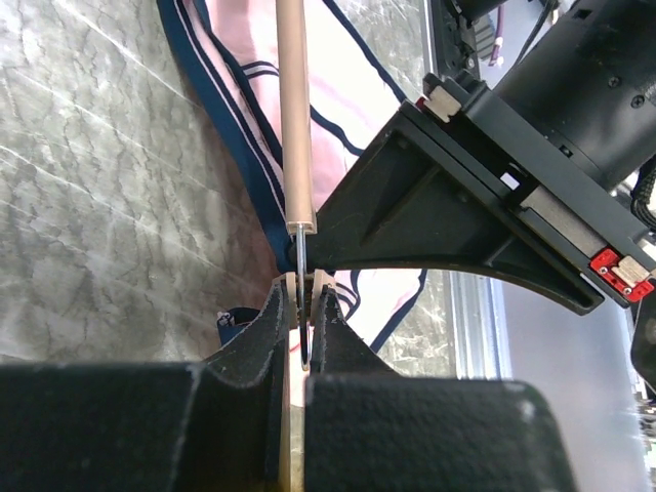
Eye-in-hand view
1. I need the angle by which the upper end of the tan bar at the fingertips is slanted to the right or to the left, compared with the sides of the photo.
2° left
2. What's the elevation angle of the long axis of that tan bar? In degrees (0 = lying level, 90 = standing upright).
9°
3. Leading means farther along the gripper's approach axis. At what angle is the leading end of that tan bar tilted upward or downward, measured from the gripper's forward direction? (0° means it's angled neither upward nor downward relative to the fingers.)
41° up
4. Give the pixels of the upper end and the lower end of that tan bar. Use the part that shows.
(292, 0) and (299, 233)
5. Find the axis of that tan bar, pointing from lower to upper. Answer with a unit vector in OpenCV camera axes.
(-0.03, -1.00, -0.01)
